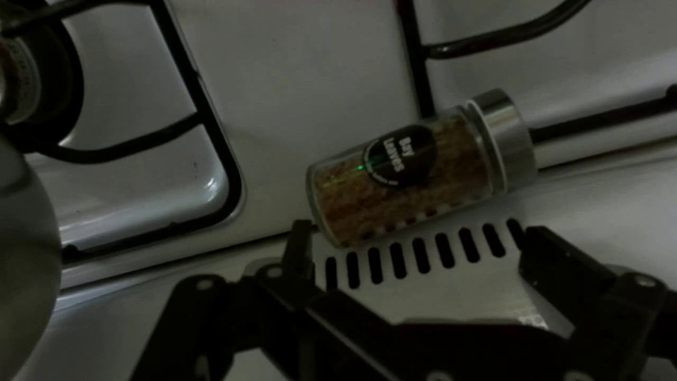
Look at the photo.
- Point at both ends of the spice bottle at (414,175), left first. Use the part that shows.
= (312,211) and (529,135)
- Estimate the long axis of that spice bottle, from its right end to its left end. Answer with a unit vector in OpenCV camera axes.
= x=-0.93, y=0.33, z=0.16
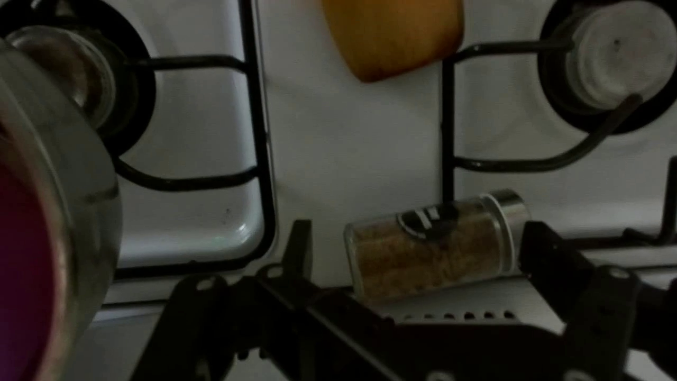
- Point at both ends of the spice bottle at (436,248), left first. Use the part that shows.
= (348,269) and (533,225)
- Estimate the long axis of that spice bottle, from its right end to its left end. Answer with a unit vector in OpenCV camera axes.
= x=-0.97, y=0.24, z=0.03
